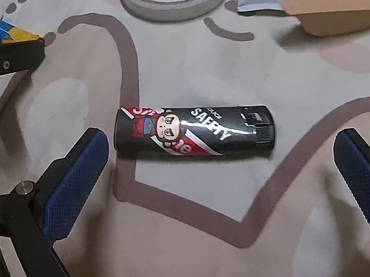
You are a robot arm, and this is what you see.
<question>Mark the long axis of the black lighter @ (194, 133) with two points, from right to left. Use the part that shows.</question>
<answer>(274, 130) and (114, 130)</answer>
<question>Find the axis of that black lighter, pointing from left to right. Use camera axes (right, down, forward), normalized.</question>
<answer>x=1.00, y=-0.01, z=-0.09</answer>
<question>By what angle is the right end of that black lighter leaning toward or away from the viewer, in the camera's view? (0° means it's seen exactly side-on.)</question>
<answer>toward by 4°</answer>
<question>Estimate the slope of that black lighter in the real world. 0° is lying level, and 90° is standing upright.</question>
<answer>1°</answer>
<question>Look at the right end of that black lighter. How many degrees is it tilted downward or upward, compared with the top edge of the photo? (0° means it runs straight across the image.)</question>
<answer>0°</answer>
